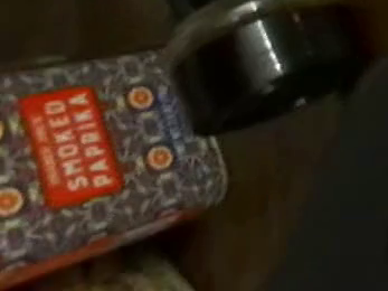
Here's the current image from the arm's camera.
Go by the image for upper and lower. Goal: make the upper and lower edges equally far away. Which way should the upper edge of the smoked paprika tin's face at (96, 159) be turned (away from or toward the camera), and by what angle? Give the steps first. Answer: Normal (right, down, forward): x=0.50, y=-0.31, z=-0.81
Result: turn it toward the camera by 20 degrees
